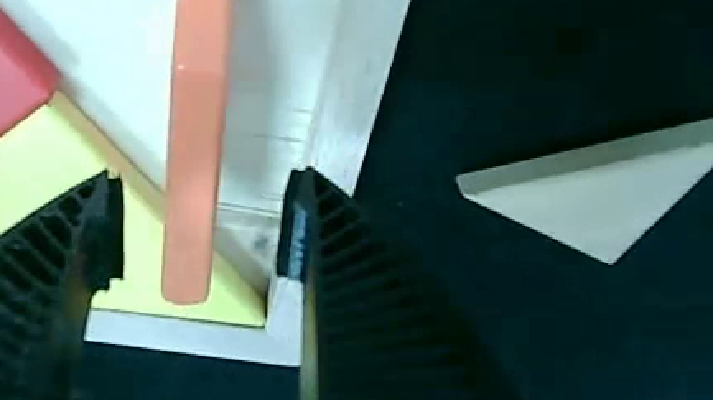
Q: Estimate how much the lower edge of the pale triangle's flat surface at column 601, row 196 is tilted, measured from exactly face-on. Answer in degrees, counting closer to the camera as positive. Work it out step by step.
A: Normal (right, down, forward): [0.12, 0.68, -0.73]
Result: -45
